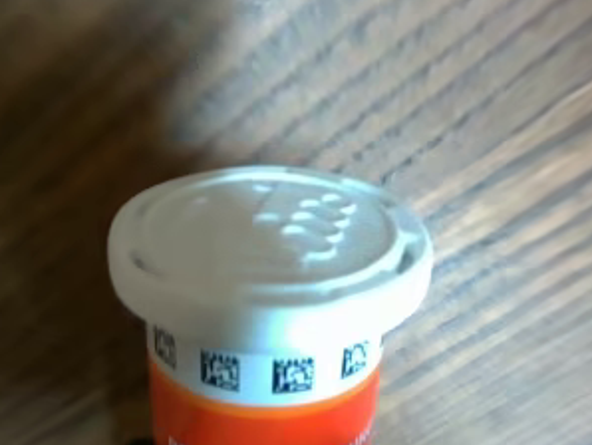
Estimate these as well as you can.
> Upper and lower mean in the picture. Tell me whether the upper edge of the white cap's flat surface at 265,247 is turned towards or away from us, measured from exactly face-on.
away
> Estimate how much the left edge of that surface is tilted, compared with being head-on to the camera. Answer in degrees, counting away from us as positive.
0
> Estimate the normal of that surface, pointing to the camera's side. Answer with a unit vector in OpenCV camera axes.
(0.03, -0.86, -0.50)
